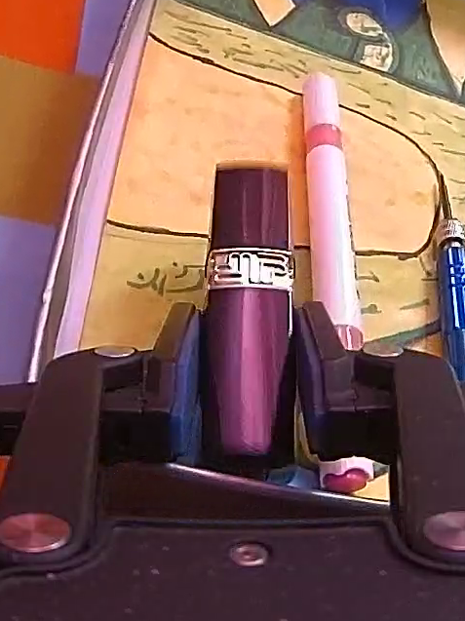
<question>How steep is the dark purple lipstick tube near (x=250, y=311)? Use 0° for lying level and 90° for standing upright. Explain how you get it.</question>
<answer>Ends: upper (x=258, y=166); lower (x=241, y=456)
Axis, lower to upper (right, down, forward): (0.07, -0.89, 0.44)
Up: (0.32, -0.51, -0.80)
Result: 7 degrees</answer>
